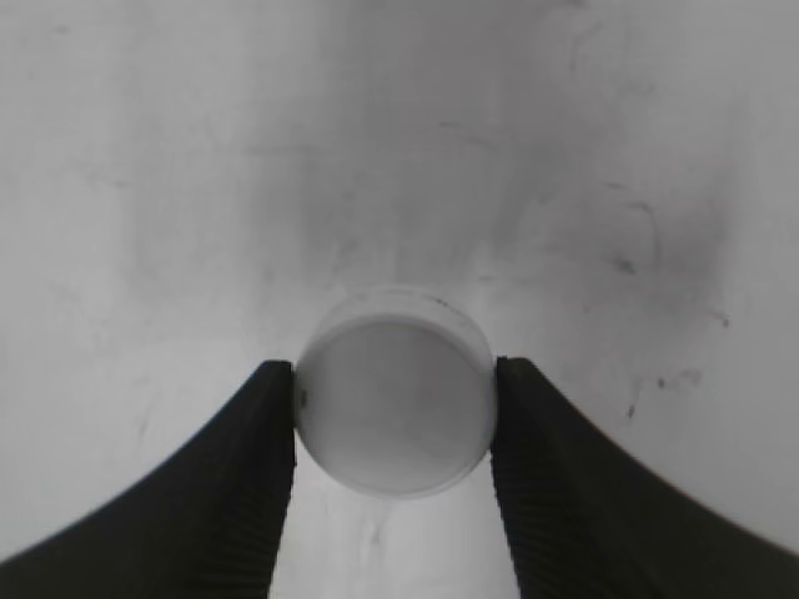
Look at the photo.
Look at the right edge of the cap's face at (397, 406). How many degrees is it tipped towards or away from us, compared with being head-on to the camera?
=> 3 degrees towards us
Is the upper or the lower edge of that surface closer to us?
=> The upper edge
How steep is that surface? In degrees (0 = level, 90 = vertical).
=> 5 degrees
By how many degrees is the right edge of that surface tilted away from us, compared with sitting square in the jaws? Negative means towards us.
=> -4
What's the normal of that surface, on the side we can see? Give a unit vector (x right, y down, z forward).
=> x=-0.04, y=0.18, z=-0.98
